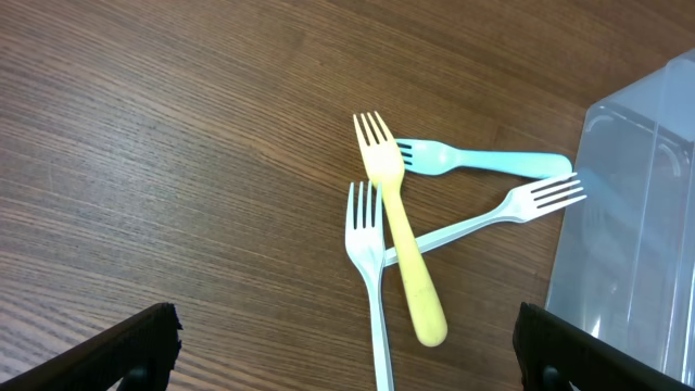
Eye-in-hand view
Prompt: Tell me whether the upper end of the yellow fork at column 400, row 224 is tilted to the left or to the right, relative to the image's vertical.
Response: left

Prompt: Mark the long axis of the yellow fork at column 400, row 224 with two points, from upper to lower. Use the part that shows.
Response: column 370, row 110 and column 433, row 345

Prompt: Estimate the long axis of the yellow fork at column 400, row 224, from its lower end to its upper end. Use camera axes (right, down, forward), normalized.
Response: (-0.25, -0.97, 0.04)

